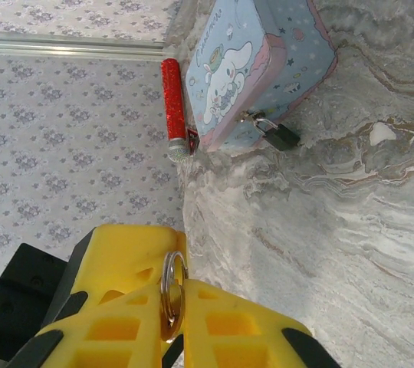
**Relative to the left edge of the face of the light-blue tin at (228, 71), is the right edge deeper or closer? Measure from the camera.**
Closer.

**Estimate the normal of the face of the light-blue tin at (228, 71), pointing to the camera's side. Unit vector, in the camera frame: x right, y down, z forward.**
x=-0.91, y=0.09, z=-0.41

